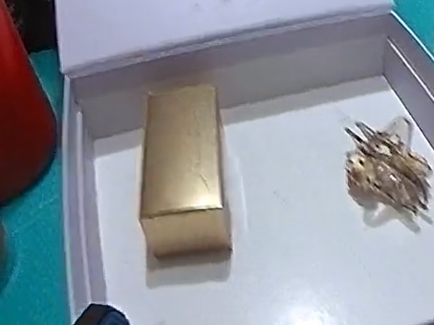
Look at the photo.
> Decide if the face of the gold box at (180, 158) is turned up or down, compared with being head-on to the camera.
up
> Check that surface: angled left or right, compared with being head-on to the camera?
left
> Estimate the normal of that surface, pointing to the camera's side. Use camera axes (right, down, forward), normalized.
(-0.14, -0.69, -0.71)
